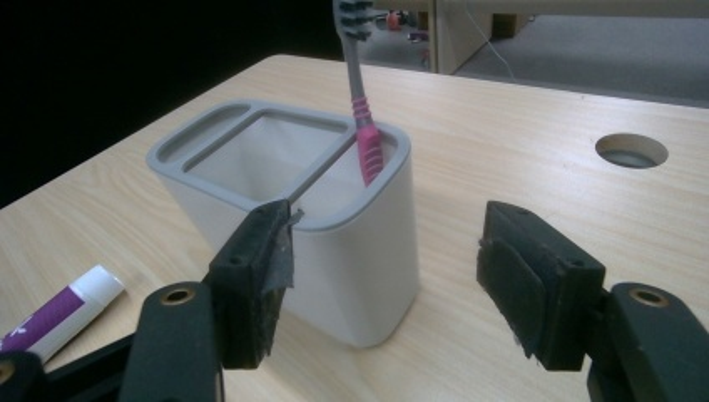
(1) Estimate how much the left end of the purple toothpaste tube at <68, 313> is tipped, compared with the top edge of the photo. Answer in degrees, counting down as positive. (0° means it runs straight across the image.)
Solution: 40
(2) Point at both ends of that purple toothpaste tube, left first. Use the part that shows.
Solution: <13, 359> and <112, 276>
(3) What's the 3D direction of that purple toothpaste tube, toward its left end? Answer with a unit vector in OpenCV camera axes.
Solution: (-0.58, 0.66, -0.48)
